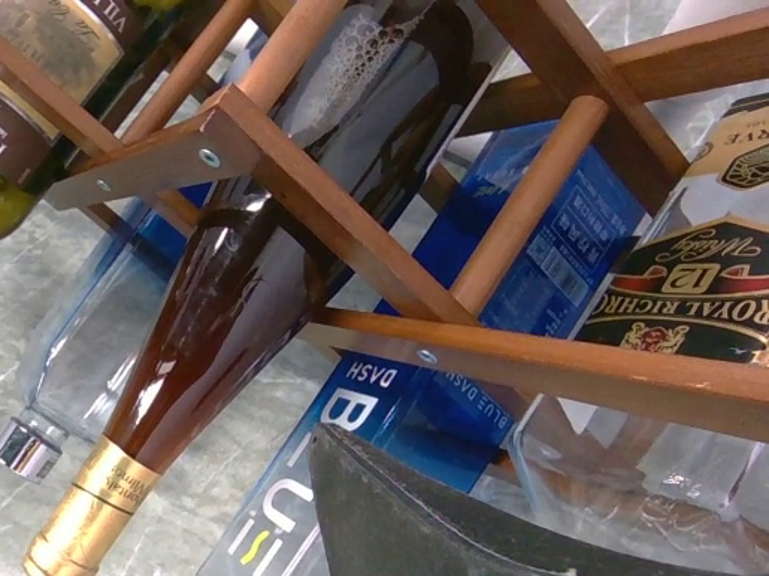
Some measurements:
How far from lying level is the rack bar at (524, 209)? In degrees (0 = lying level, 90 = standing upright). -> 0 deg.
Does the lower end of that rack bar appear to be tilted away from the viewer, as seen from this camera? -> No.
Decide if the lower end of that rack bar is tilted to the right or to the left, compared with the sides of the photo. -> Left.
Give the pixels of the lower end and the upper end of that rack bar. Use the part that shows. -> (461, 306) and (596, 98)
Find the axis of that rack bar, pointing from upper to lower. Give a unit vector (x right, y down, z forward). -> x=-0.50, y=0.79, z=-0.36
